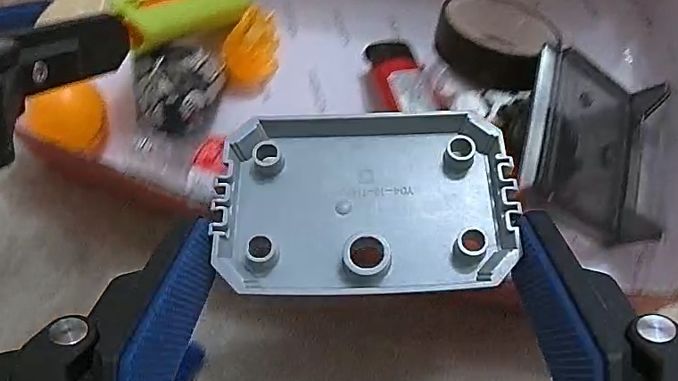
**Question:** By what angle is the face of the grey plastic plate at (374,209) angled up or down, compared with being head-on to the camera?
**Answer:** 24° up

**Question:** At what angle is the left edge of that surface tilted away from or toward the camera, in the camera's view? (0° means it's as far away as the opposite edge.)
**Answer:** 1° away

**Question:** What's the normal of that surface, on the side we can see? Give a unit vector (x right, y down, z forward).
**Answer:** [-0.06, -0.43, -0.90]

